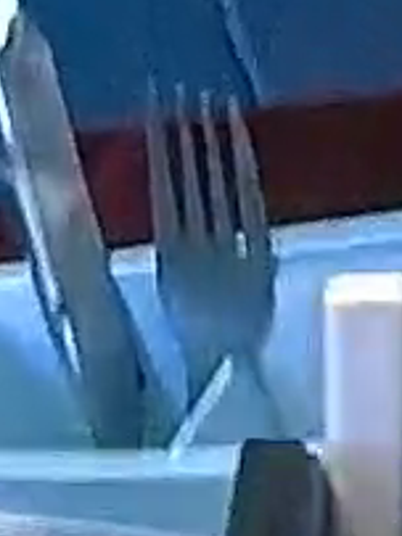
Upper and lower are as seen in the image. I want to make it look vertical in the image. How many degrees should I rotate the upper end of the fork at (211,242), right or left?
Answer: Turn it right by 9°
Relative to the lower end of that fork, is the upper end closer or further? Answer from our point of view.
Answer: Closer
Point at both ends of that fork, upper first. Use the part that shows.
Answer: (188,88) and (234,396)
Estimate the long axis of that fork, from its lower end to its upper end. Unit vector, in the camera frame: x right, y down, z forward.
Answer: x=-0.14, y=-0.90, z=-0.42
